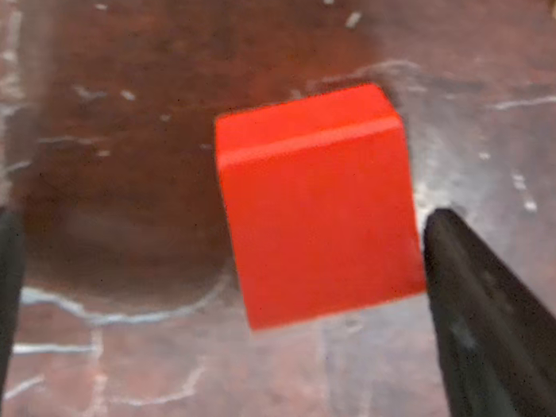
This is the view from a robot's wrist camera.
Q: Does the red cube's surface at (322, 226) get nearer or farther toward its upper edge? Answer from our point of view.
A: nearer
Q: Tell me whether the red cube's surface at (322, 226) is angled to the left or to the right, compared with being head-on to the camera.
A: right
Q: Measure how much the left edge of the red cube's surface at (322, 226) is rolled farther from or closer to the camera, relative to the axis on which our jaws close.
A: 0°
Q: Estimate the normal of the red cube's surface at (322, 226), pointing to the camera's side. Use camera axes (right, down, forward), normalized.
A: [0.10, 0.48, -0.87]
